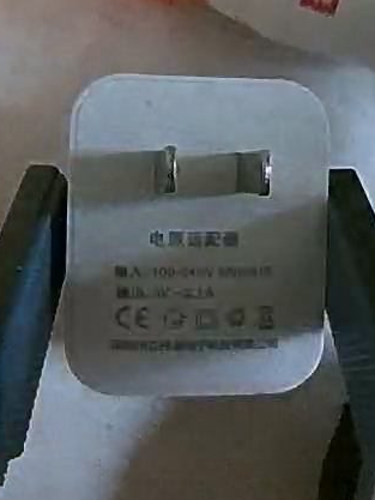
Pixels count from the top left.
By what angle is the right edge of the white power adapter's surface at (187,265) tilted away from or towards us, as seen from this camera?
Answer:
6° away
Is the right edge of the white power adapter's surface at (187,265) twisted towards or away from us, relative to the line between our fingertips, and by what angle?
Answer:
5° away
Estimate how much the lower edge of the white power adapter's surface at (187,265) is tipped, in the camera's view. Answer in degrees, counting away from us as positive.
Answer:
11
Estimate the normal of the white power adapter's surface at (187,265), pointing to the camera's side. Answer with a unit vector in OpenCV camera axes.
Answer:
[0.10, 0.17, -0.98]
